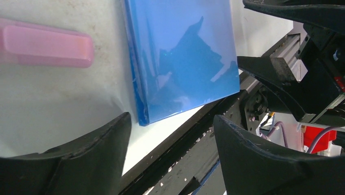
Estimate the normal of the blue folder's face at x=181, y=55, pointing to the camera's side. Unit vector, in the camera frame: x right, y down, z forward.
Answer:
x=0.63, y=0.04, z=-0.78
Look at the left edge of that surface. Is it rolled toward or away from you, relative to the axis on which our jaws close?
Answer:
Toward.
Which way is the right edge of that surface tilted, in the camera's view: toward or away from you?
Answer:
Away.
